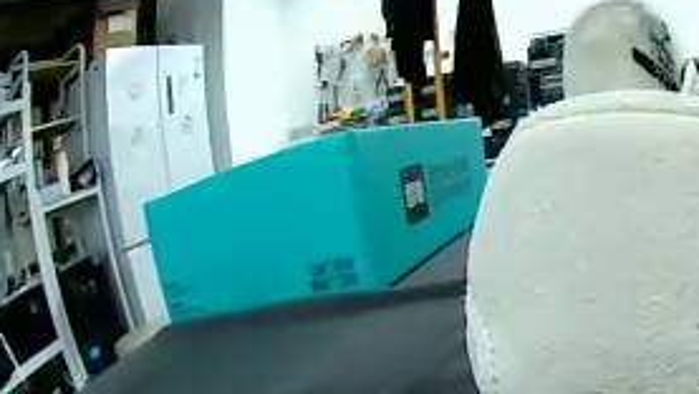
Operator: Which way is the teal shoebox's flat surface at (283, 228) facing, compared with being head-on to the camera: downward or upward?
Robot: Downward
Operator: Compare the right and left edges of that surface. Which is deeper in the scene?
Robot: The left edge
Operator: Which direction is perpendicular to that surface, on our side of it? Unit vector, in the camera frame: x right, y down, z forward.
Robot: x=-0.50, y=0.16, z=-0.85
